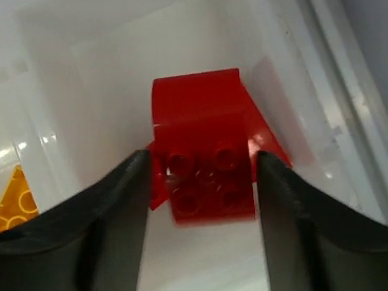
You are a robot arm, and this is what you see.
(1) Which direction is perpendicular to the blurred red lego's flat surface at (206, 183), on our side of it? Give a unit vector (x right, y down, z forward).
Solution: (-0.04, 0.24, -0.97)
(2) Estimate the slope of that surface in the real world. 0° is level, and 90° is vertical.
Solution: 14°.
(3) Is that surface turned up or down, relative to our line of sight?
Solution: Down.
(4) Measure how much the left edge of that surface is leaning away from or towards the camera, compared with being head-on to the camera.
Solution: 0°.
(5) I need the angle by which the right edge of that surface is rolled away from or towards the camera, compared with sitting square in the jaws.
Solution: 0°.
